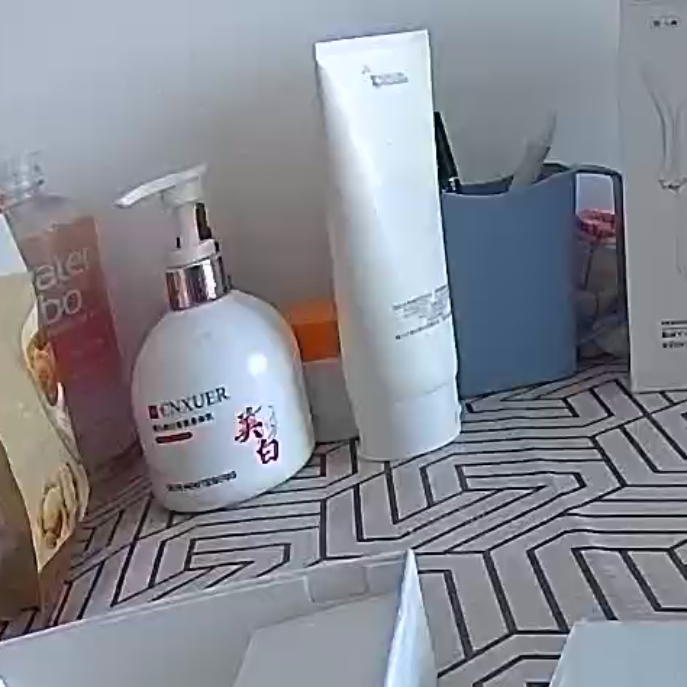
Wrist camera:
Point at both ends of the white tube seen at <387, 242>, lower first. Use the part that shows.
<413, 456> and <374, 31>

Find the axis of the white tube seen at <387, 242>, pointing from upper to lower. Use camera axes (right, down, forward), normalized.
(0.18, 0.97, 0.17)

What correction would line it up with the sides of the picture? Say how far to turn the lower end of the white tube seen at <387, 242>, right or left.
turn it left by 5 degrees

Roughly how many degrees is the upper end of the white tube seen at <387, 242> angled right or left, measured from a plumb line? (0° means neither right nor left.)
right by 1 degree

